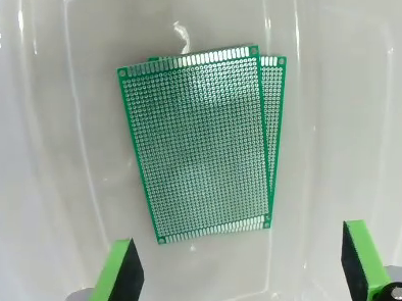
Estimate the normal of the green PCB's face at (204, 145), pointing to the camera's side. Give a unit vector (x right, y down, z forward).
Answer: (0.17, 0.39, -0.91)
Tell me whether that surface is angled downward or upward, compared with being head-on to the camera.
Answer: downward
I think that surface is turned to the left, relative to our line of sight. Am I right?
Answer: no
